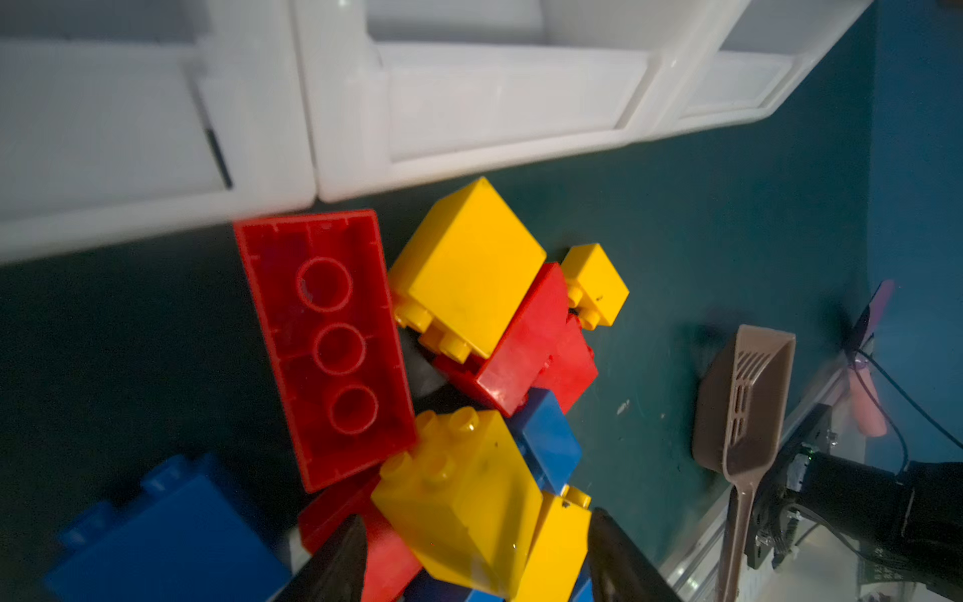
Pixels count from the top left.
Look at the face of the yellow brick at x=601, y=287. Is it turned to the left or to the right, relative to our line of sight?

right

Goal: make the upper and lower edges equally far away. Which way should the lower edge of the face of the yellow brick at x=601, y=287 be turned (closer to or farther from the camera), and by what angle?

turn it 1 degree farther from the camera

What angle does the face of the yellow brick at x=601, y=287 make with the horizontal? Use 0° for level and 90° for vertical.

5 degrees

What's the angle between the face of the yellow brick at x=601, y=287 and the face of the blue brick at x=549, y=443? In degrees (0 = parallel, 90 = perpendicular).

4 degrees

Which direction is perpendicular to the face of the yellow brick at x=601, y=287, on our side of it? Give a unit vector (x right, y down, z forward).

x=0.58, y=0.01, z=-0.81

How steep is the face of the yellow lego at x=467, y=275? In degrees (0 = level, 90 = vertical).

2 degrees

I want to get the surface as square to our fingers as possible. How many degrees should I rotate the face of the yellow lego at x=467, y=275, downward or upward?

turn it 21 degrees down

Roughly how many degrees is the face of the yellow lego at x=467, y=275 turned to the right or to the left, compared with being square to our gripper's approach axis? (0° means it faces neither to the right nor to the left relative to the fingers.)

30 degrees right

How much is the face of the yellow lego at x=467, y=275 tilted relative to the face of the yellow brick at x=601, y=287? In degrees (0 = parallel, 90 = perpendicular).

6 degrees

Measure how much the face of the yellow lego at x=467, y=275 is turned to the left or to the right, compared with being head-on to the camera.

27 degrees right

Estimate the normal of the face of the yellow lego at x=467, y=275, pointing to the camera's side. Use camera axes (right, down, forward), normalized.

x=0.50, y=0.04, z=-0.87

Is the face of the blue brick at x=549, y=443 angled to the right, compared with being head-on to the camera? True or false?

true

